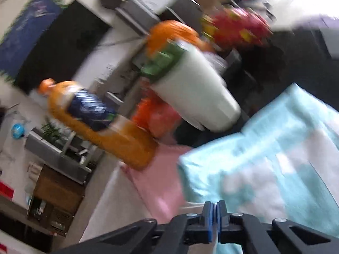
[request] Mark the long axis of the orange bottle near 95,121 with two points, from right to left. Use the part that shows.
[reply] 152,158 and 41,82
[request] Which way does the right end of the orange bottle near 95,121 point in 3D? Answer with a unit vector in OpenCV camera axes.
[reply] (0.75, 0.56, 0.36)
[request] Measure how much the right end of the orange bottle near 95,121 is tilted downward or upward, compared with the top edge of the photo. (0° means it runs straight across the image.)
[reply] Down by 34°.
